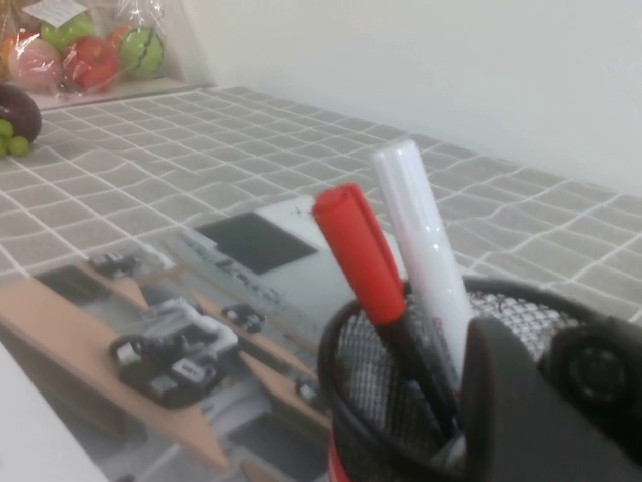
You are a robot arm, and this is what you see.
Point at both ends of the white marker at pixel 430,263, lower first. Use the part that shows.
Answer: 472,386 and 390,145
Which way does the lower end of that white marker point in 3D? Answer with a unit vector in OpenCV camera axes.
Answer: x=0.34, y=0.91, z=0.24
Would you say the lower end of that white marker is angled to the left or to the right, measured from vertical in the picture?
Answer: To the right
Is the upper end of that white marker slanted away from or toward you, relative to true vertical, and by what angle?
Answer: 3° away from me
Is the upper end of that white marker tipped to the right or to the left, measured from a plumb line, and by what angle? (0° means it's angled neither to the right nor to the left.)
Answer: 25° to the left
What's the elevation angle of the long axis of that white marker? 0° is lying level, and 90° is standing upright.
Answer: 65°
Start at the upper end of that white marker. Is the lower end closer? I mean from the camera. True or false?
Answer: False
